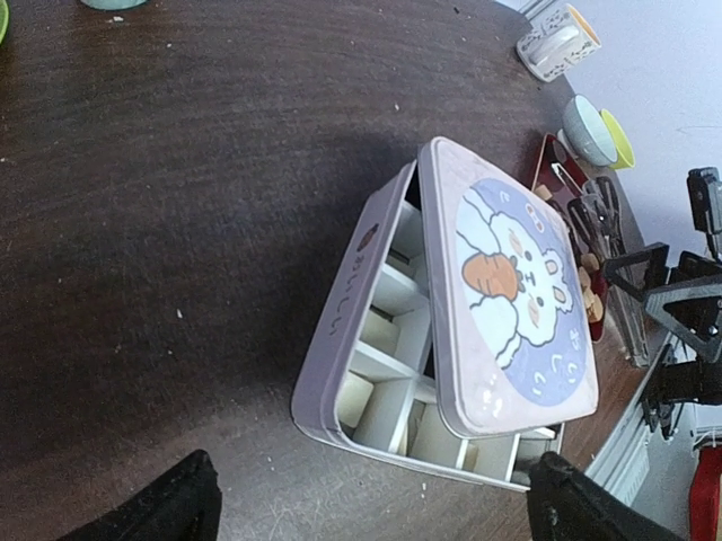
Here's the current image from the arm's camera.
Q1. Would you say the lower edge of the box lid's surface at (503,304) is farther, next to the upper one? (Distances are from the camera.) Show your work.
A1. Normal (right, down, forward): [0.54, -0.34, -0.77]
Result: no

